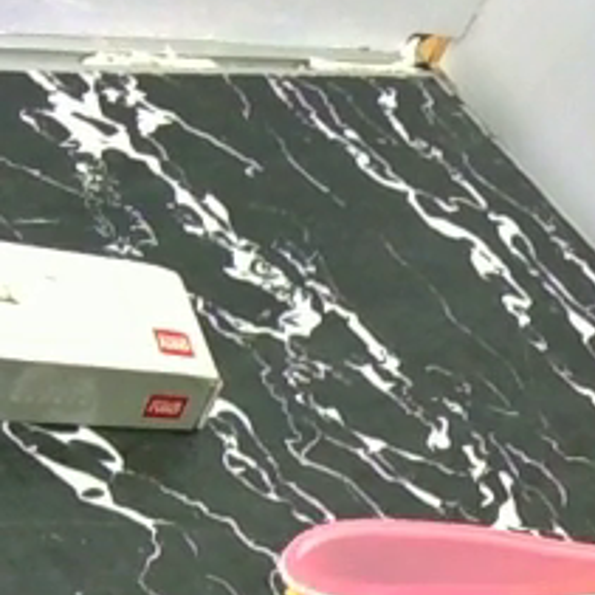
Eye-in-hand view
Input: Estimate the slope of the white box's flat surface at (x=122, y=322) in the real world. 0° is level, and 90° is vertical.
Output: 3 deg
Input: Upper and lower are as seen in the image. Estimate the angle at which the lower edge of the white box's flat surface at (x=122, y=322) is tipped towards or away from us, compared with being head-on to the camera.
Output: 44 deg towards us
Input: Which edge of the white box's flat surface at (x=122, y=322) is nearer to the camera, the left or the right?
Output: the left edge
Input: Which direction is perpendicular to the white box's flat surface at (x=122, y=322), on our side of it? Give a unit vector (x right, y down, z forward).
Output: [0.39, -0.67, -0.63]
